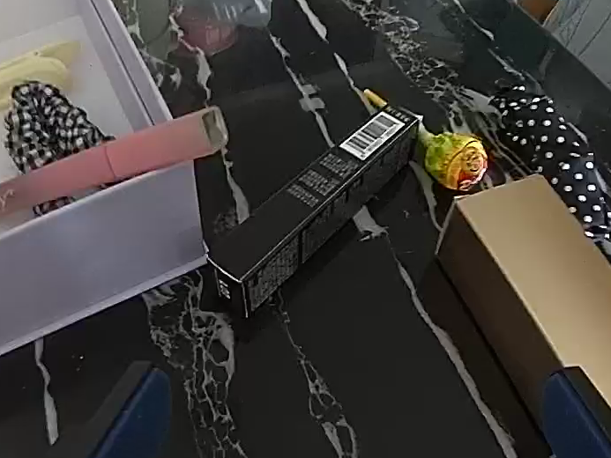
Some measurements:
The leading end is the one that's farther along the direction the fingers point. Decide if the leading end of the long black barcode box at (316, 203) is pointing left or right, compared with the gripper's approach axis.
right

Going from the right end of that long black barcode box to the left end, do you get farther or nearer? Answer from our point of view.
nearer

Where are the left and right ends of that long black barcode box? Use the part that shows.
(217, 292) and (416, 116)

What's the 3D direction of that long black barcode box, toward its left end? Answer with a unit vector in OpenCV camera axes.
x=-0.65, y=0.59, z=-0.48

